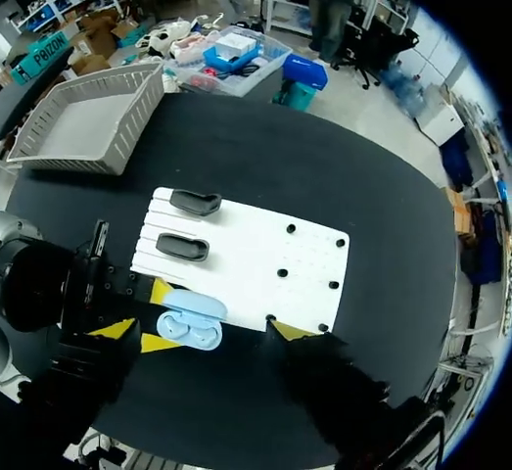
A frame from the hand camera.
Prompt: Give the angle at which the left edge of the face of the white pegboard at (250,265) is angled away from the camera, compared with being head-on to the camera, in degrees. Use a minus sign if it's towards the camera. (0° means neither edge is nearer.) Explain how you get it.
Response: Normal (right, down, forward): [0.14, -0.21, -0.97]
Result: -7

